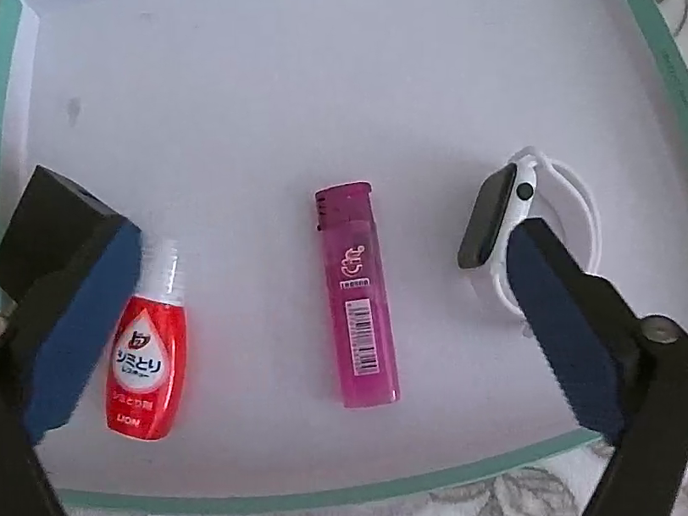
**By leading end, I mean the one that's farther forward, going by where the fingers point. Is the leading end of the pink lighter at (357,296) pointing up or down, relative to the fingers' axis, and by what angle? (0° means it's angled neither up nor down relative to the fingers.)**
48 degrees up

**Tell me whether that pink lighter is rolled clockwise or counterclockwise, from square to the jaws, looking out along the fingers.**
counterclockwise

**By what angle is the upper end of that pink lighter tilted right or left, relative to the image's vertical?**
8 degrees left

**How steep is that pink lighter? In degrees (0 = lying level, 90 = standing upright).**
1 degree

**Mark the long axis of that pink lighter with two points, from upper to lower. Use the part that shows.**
(341,183) and (373,408)

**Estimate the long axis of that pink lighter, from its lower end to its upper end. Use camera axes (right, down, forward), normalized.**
[-0.14, -0.98, 0.12]

